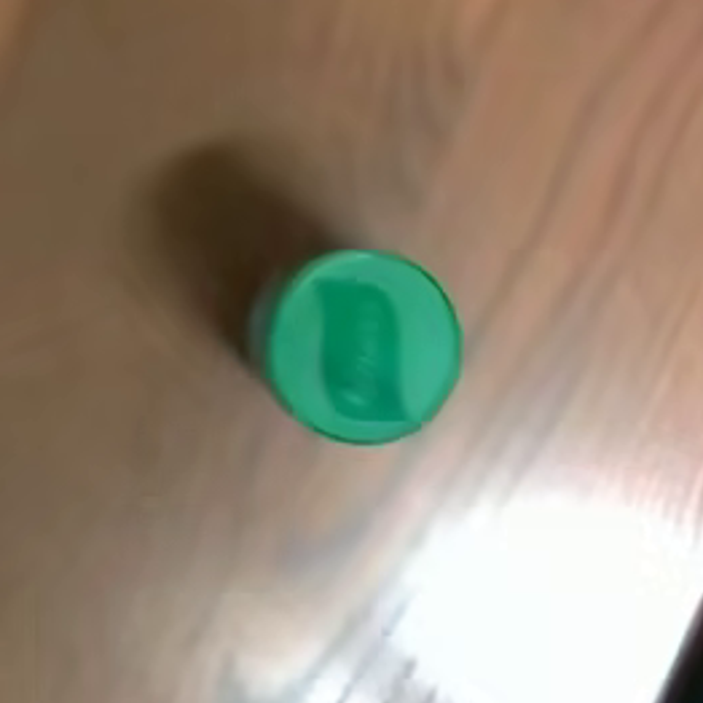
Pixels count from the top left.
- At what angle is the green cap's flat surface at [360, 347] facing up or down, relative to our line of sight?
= down by 3°
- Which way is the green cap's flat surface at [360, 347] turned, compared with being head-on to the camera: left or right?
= right
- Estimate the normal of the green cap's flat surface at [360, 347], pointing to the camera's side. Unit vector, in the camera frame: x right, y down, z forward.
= (0.19, 0.05, -0.98)
